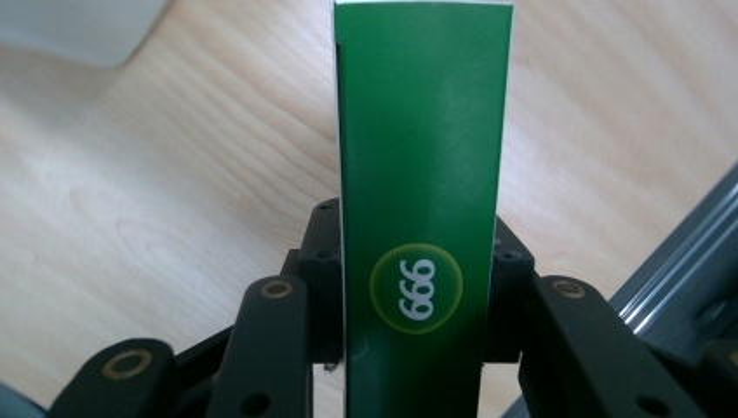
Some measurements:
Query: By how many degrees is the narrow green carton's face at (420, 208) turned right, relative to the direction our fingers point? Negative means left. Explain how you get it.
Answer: Normal (right, down, forward): [0.02, 0.25, -0.97]
Fingers: [-0.01, -0.31, 0.95]
Result: 1
